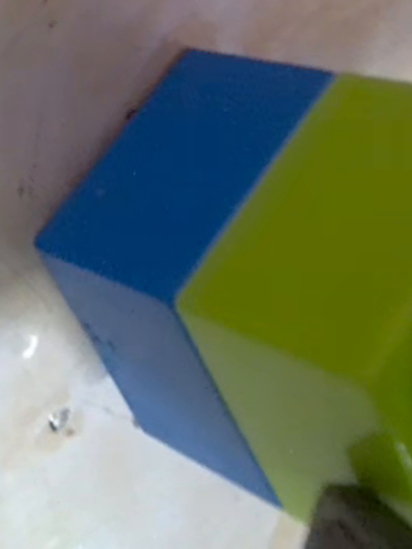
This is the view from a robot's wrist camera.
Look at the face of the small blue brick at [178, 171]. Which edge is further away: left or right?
the left edge
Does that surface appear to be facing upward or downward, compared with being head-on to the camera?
upward
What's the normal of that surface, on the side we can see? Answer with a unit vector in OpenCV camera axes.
(-0.41, -0.57, -0.71)
